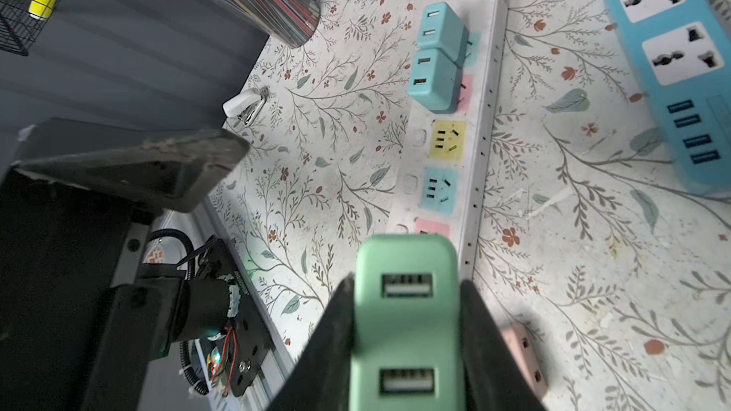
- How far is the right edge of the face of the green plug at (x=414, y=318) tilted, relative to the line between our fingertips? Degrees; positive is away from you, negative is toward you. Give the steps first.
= Normal (right, down, forward): [-0.11, -0.09, -0.99]
Line between the fingertips: [0.99, 0.01, -0.12]
Result: 0
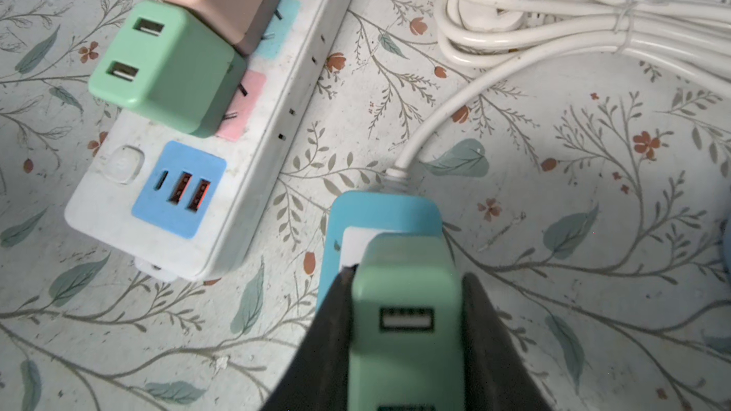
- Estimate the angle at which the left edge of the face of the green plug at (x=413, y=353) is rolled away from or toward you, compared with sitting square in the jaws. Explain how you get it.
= Normal (right, down, forward): [-0.14, 0.13, -0.98]
Line between the fingertips: [0.99, 0.01, -0.11]
Result: 2° away.
